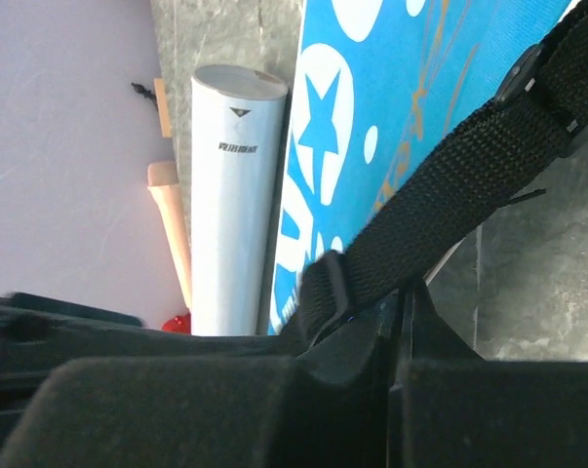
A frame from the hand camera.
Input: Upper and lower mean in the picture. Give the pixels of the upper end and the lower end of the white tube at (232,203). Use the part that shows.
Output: (239,67) and (225,336)
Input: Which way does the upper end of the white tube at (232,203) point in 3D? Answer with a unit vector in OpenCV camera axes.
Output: [0.12, -0.79, -0.60]
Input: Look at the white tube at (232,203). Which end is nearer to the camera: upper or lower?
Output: The upper end
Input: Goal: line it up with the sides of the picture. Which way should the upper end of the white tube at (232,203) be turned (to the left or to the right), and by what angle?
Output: Turn it 3 degrees to the left
